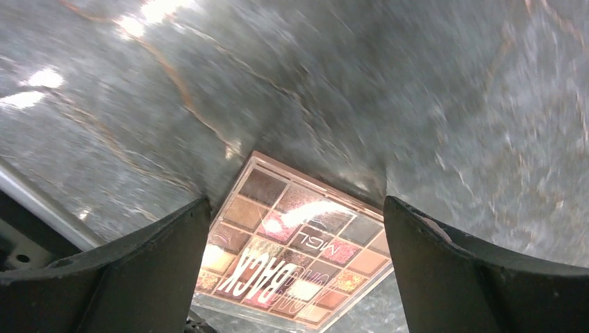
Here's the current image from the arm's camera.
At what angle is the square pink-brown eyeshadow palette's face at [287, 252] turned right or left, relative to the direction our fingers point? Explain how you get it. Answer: Normal (right, down, forward): x=0.04, y=0.53, z=-0.85
Fingers: x=0.00, y=-0.77, z=0.64
Result: 3° right
